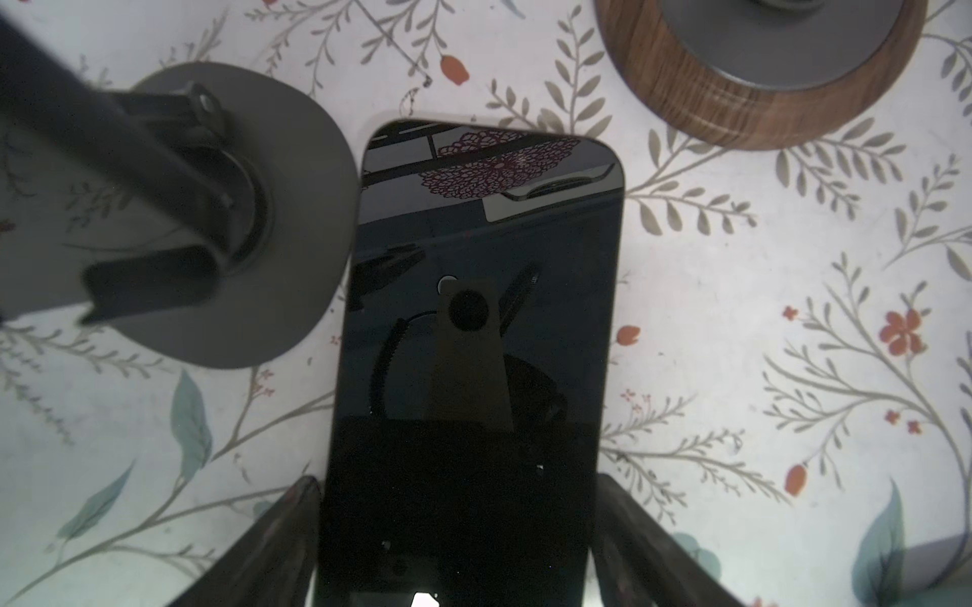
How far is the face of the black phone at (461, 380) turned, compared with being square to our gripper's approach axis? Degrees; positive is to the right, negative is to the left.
-2
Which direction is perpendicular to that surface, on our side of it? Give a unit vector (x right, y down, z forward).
x=0.06, y=-0.09, z=-0.99
